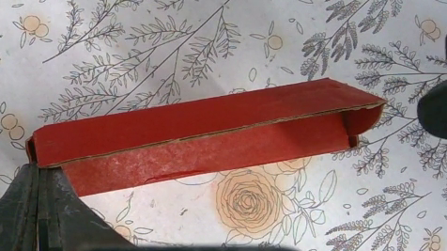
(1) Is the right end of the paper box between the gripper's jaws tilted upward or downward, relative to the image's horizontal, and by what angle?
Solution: 10° up.
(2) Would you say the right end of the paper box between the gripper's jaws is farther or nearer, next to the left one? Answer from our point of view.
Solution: Farther.
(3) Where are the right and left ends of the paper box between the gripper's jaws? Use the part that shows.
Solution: (385, 106) and (30, 168)
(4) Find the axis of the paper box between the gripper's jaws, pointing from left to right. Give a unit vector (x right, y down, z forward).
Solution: x=0.90, y=-0.17, z=0.41
